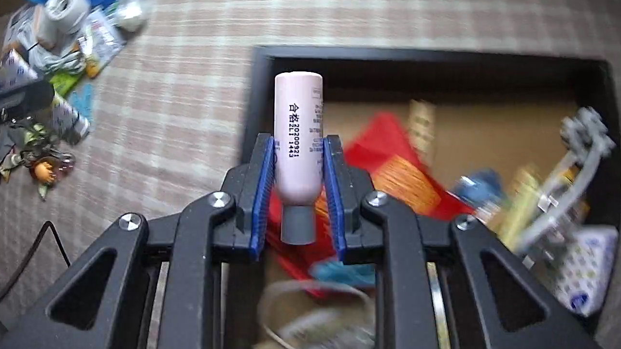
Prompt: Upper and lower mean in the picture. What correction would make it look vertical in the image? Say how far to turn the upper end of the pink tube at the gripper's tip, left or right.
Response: Turn it left by 1 deg.

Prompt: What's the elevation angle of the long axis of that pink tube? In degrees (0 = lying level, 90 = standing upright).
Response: 16 deg.

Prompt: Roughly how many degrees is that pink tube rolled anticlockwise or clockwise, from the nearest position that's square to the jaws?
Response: Clockwise by 1 deg.

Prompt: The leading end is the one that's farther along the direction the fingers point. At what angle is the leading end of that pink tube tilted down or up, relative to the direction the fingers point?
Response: Up by 68 deg.

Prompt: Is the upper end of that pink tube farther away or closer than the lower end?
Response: Closer.

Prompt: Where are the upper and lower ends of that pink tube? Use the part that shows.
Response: (299, 71) and (297, 245)

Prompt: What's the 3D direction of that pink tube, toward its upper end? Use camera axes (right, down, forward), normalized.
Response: (0.01, -0.97, -0.24)

